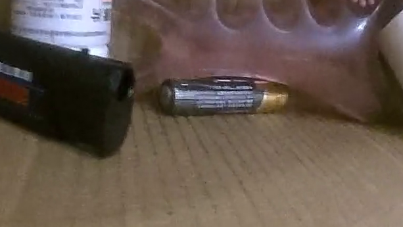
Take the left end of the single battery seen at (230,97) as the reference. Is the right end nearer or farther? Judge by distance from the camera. Farther.
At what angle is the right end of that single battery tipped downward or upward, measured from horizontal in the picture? 0°.
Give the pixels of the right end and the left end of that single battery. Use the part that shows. (302,96) and (157,96)
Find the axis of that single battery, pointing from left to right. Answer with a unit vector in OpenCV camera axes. (0.90, 0.01, 0.43)
